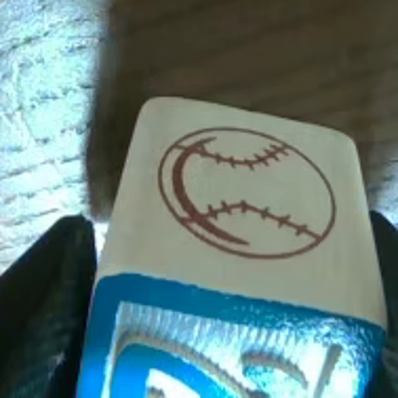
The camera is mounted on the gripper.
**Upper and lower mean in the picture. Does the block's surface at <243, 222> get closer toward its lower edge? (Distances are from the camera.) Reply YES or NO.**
YES

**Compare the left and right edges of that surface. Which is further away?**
Right.

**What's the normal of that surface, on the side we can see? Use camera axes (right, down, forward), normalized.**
x=0.13, y=-0.67, z=-0.73

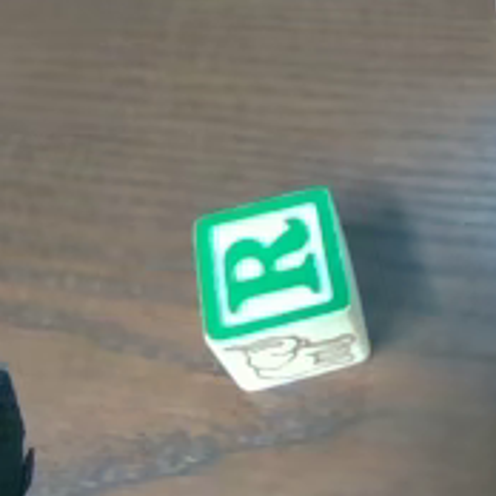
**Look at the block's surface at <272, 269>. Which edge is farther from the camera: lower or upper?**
Upper.

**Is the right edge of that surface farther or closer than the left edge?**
Closer.

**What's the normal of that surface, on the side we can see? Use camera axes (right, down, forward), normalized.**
x=-0.24, y=-0.42, z=-0.87

